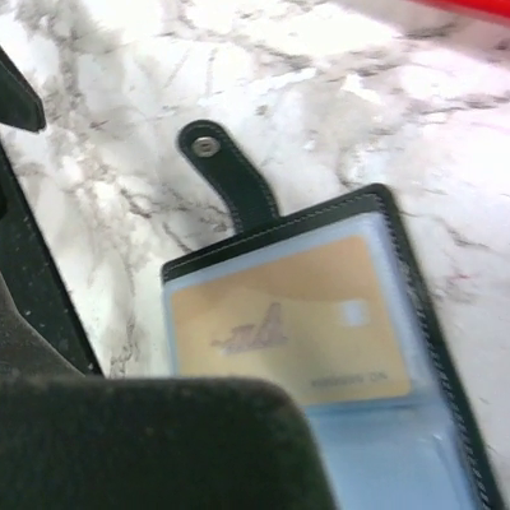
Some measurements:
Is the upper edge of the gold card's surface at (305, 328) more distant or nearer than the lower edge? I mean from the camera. More distant.
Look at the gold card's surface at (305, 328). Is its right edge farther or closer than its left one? Closer.
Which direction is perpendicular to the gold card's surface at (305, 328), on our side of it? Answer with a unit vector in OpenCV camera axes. [-0.53, -0.22, -0.82]
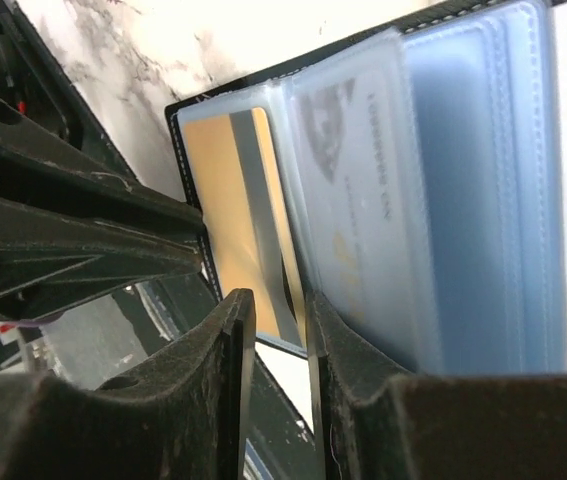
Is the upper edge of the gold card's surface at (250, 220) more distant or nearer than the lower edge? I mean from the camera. Nearer.
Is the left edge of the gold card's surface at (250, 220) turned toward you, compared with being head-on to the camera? No.
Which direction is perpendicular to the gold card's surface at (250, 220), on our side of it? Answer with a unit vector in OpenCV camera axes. [-0.74, 0.31, -0.60]
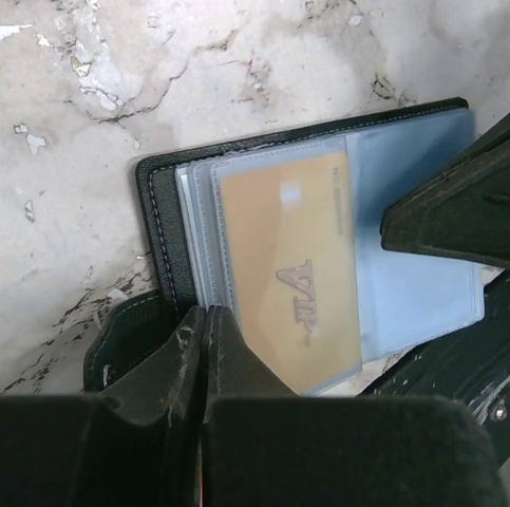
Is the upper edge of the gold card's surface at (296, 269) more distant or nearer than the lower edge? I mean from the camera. Nearer.
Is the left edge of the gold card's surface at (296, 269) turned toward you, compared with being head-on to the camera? Yes.
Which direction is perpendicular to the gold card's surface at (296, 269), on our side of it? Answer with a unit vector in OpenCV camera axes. [0.53, 0.14, -0.83]
